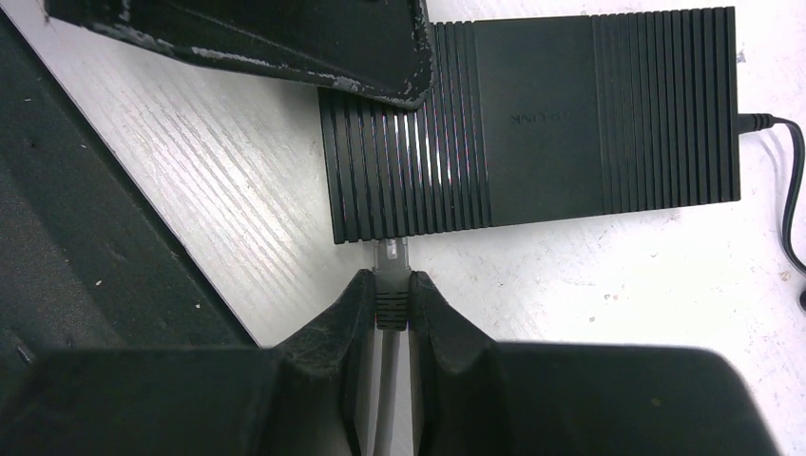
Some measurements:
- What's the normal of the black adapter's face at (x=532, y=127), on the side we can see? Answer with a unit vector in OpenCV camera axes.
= (0.06, 0.07, -1.00)
